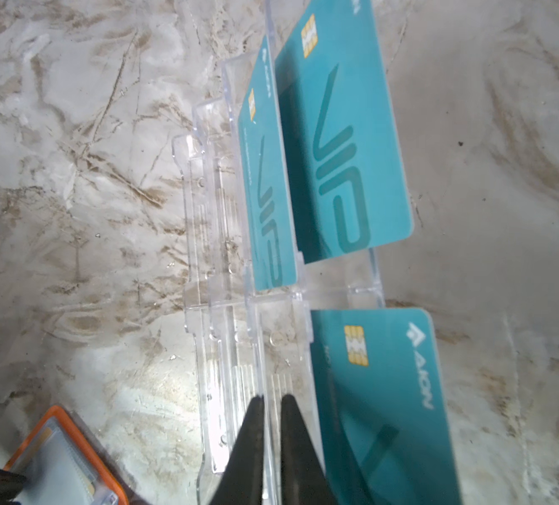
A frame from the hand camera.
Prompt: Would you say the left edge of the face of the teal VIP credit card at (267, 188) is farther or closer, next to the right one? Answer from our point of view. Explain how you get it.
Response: Normal (right, down, forward): [-0.92, 0.06, -0.38]
Result: farther

